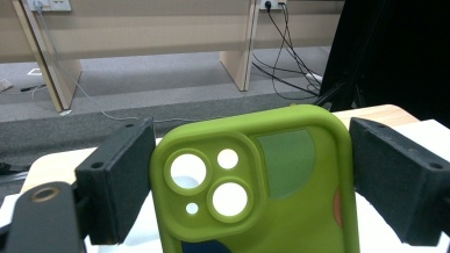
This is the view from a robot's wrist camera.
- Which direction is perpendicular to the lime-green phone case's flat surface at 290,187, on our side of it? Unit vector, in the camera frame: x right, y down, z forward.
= [0.00, 0.16, -0.99]
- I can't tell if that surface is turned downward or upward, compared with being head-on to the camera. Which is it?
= Downward.
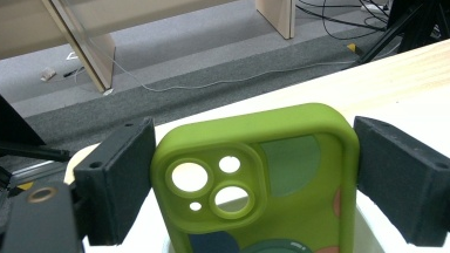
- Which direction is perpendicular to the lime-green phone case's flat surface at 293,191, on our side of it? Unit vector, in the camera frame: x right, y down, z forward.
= [-0.01, 0.33, -0.94]
